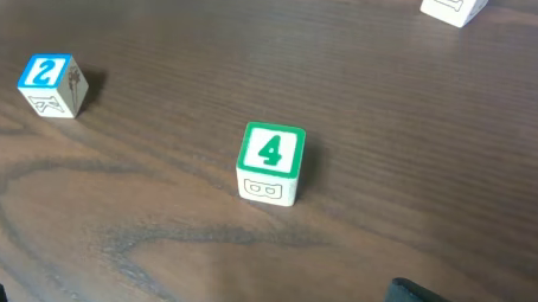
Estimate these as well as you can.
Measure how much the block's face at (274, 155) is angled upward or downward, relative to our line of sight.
Up by 30°
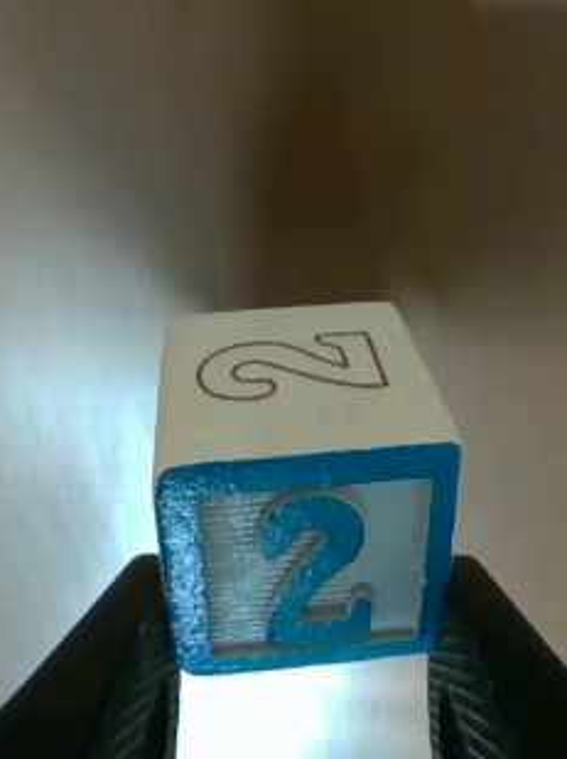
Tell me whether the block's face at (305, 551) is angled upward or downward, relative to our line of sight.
Down
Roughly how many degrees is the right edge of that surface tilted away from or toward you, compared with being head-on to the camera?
Away by 6°
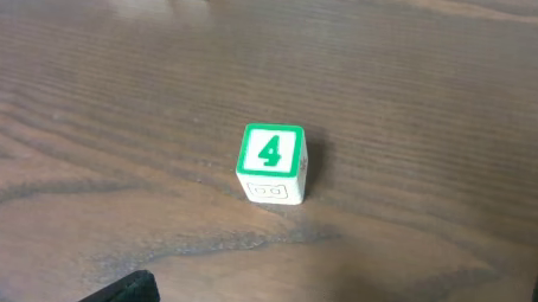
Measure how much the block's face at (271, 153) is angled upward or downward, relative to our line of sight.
Up by 29°
